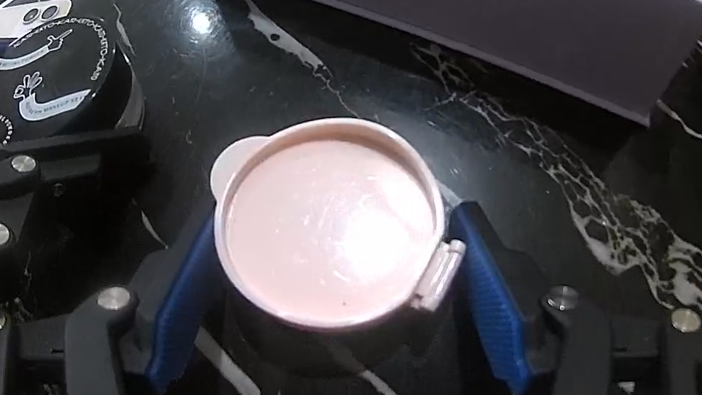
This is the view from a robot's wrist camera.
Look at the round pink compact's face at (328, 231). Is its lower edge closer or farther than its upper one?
Closer
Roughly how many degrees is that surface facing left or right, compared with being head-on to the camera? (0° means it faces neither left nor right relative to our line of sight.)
Left by 3 deg
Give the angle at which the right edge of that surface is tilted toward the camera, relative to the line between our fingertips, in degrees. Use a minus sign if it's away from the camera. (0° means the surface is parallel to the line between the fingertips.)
2
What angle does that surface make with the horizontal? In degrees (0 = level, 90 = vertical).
3 deg
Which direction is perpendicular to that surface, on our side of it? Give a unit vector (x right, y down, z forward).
(0.00, -0.46, -0.89)
